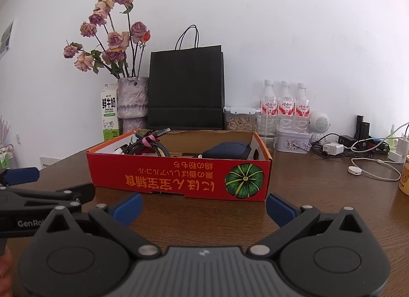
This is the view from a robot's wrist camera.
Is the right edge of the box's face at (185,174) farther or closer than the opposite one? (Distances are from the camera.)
Closer.

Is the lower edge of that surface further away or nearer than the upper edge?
Further away.

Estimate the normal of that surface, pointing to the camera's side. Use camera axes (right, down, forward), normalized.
x=-0.13, y=0.32, z=-0.94

